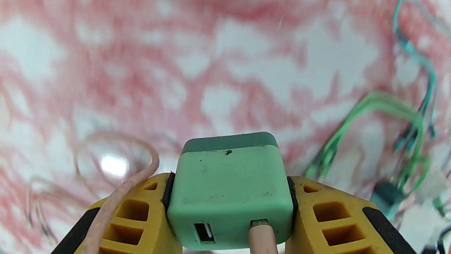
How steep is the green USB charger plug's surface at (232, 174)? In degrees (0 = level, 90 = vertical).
85 deg.
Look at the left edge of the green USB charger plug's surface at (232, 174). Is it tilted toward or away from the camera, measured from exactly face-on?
Away from the camera.
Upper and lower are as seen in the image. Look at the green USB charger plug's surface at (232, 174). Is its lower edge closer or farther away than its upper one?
Closer.
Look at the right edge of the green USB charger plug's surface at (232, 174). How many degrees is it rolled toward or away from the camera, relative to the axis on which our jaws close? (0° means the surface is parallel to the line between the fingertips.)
Toward the camera by 8 deg.
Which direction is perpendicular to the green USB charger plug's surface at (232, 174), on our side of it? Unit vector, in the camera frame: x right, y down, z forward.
[-0.13, -0.86, -0.49]
